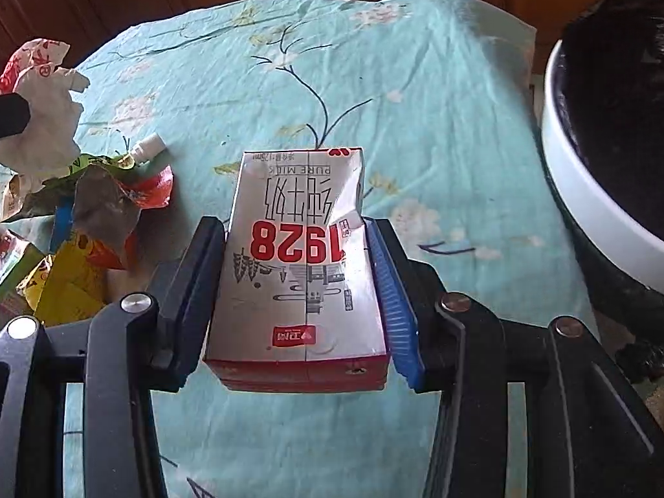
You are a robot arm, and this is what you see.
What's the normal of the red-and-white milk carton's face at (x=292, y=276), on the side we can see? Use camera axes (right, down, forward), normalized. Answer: (-0.05, -0.55, -0.84)
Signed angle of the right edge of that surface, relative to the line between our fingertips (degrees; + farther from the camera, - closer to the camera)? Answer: -7
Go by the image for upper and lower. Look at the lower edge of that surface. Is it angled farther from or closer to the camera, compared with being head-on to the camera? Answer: Closer to the camera.
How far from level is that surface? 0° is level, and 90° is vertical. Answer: 11°.
